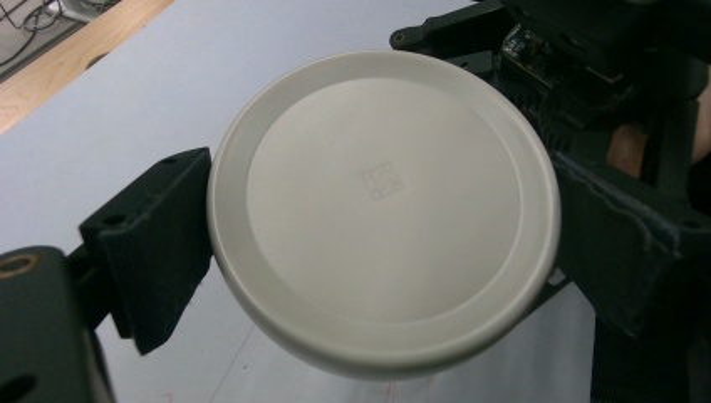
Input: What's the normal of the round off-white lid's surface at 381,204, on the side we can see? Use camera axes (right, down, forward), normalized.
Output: [-0.02, -0.36, -0.93]
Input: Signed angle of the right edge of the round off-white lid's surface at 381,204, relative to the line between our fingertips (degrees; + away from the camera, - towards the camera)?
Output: -1
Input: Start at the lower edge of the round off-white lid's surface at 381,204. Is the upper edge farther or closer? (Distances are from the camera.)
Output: farther
